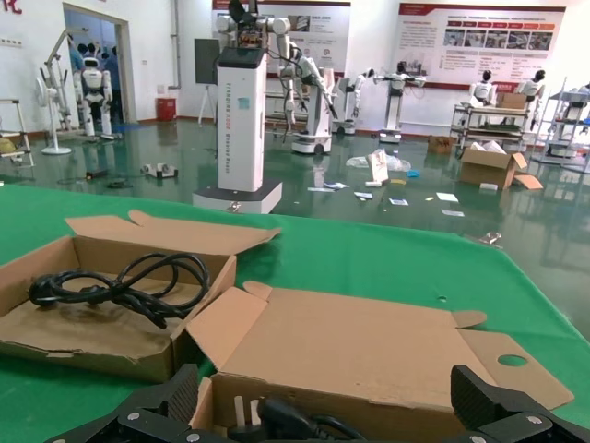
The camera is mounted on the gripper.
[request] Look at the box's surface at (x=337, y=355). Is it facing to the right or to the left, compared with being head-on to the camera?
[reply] to the right
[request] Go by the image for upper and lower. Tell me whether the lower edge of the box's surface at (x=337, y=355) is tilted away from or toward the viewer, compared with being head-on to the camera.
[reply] toward the viewer
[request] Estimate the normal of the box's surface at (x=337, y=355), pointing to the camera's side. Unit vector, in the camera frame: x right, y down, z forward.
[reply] [0.10, -0.98, -0.15]
